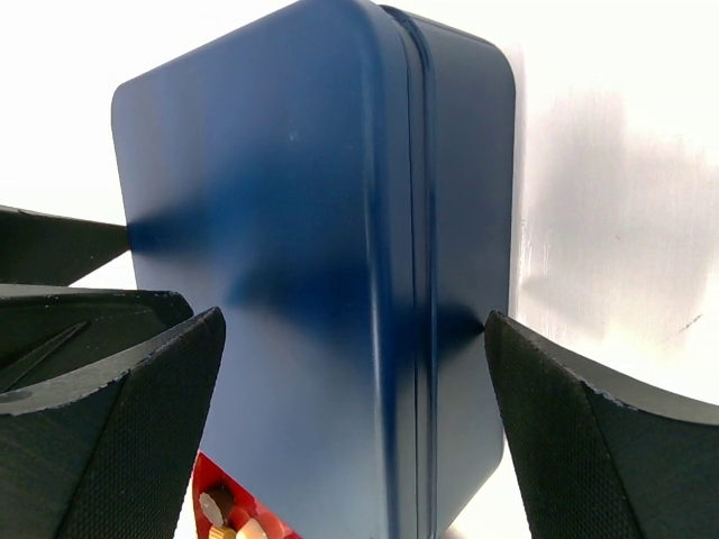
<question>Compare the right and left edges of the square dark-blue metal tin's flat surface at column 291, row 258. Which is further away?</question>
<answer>the left edge</answer>
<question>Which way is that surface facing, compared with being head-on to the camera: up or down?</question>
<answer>down</answer>
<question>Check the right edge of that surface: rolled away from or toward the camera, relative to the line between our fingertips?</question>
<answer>toward the camera</answer>
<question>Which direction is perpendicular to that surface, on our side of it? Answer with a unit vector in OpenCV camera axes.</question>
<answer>[-0.68, 0.19, -0.71]</answer>
